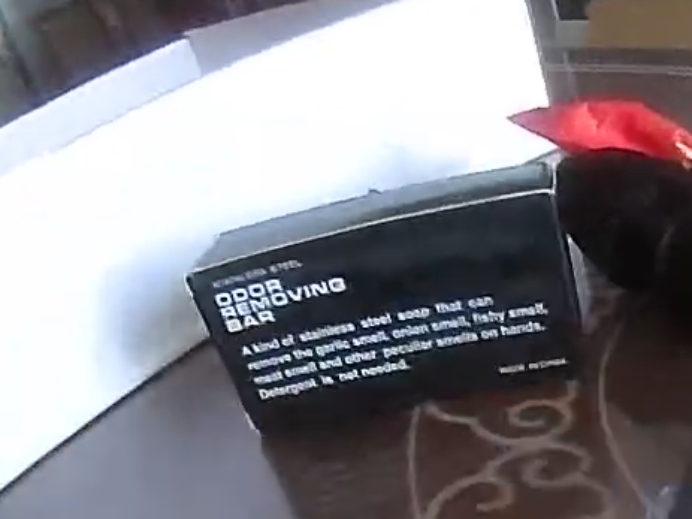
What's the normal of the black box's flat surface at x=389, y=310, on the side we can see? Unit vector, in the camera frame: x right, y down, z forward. x=-0.15, y=0.38, z=-0.91
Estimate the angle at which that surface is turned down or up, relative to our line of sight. Down by 25 degrees.
